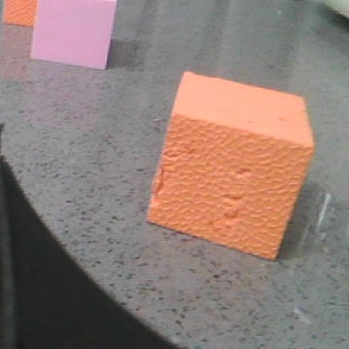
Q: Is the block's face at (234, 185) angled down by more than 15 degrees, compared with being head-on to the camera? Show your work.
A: Normal (right, down, forward): x=-0.15, y=0.43, z=-0.89
Result: Yes
